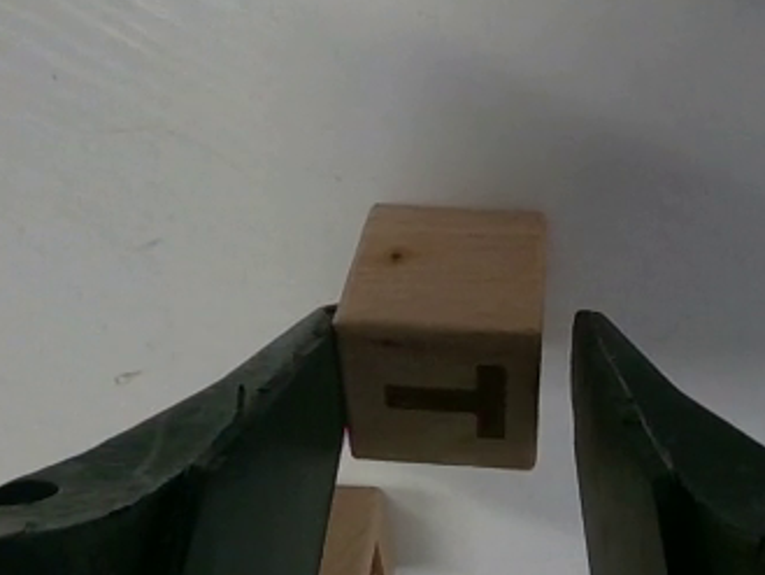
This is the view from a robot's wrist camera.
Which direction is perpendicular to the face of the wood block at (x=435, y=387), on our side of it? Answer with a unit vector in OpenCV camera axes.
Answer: (-0.19, 0.60, -0.78)
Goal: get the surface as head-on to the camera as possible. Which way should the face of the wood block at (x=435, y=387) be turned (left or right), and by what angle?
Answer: Turn it 11 degrees right.
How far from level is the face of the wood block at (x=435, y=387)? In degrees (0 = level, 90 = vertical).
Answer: 3 degrees.
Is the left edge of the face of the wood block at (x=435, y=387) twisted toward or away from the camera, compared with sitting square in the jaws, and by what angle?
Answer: 5 degrees away.
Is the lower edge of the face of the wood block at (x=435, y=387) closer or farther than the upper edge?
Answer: Farther.
